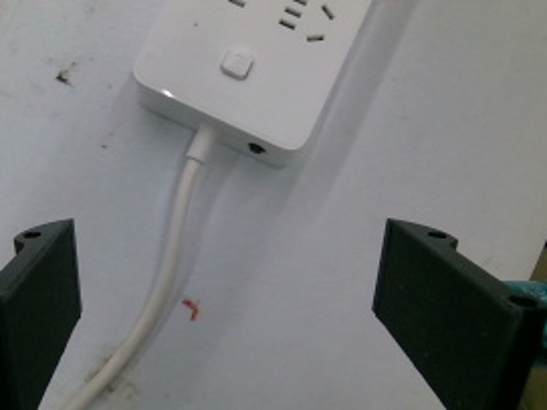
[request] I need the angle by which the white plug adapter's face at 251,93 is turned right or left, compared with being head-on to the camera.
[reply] 8° right
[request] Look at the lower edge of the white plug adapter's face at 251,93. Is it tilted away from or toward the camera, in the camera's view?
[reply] toward
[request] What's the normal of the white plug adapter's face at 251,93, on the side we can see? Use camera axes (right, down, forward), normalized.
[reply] x=0.18, y=-0.16, z=-0.97
